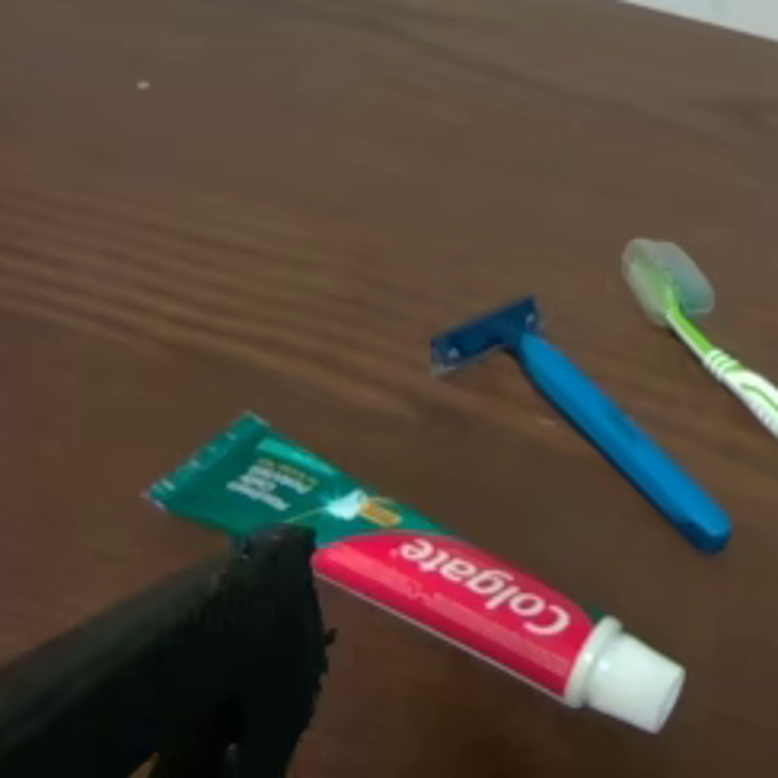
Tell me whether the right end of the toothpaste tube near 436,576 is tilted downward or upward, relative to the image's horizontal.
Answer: downward
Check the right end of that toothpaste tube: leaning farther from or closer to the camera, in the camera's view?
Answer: closer to the camera
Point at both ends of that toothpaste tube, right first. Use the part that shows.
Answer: 670,712 and 192,432
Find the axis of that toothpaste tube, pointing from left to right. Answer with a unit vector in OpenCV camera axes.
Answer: [0.73, 0.42, -0.54]
